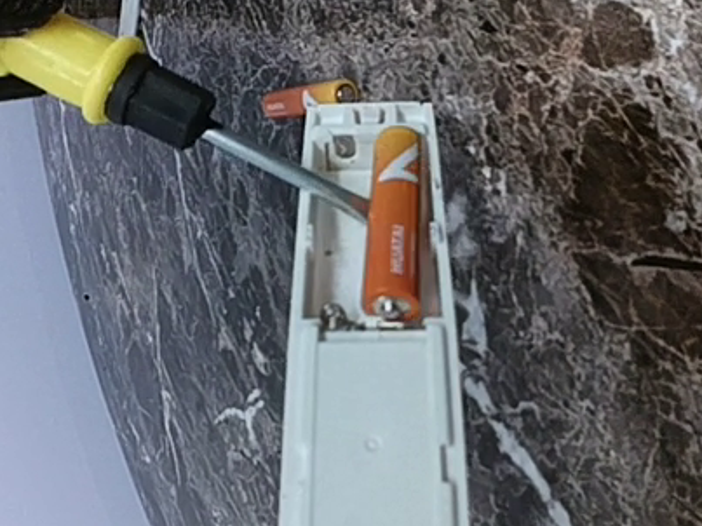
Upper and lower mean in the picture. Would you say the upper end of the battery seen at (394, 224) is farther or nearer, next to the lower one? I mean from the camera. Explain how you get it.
Ends: upper (398, 127); lower (390, 321)
Axis, lower to upper (right, down, forward): x=0.07, y=-0.84, z=0.54
Result: farther
